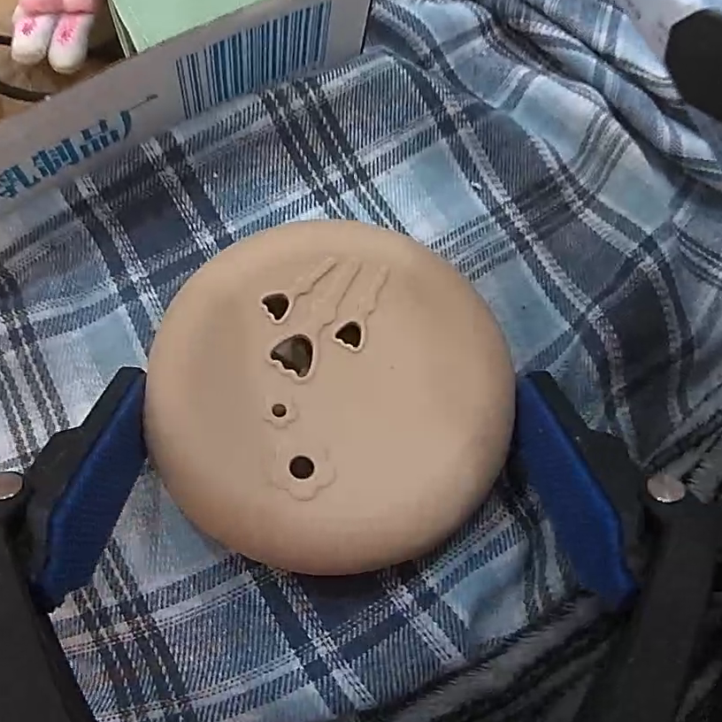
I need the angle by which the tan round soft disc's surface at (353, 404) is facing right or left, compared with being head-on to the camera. Right by 3 degrees
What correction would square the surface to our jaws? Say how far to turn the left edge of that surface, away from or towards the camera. Turn it towards the camera by 1 degree
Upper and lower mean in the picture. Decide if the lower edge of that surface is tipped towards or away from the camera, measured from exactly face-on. Towards the camera
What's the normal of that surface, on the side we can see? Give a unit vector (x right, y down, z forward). [0.06, -0.30, -0.95]
